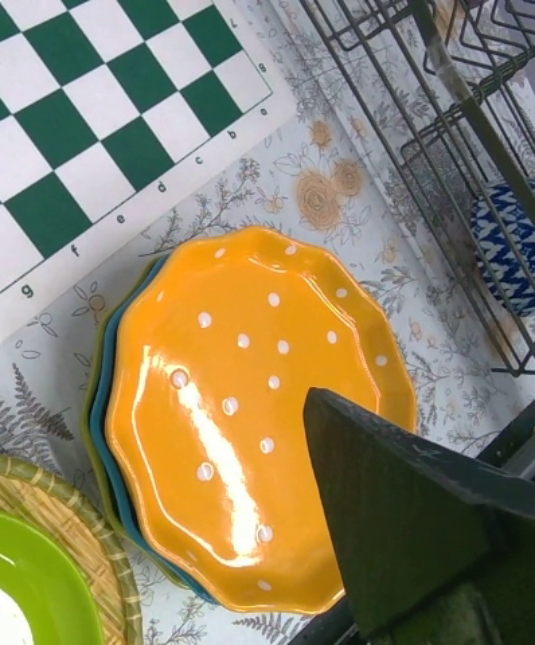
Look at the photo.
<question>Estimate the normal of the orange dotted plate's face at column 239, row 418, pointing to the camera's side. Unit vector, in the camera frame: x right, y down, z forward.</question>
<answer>[0.63, -0.21, -0.75]</answer>
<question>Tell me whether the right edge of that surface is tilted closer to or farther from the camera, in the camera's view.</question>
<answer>Farther.</answer>
